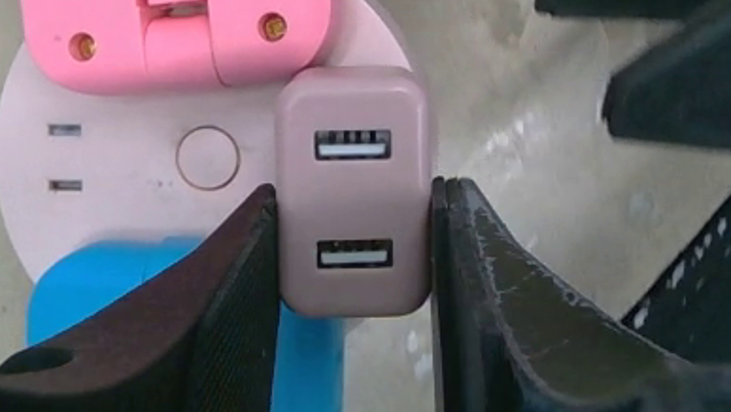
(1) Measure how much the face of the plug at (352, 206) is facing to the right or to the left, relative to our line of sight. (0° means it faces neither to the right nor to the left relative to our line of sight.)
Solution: 4° left
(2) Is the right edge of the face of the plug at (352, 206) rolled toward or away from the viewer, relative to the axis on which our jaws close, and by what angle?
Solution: 0°
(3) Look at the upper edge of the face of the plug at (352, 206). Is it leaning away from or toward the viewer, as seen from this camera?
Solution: toward
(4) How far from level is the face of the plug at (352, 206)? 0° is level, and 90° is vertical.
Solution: 23°
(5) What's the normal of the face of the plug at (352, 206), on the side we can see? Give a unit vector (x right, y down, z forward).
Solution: (-0.05, 0.23, -0.97)
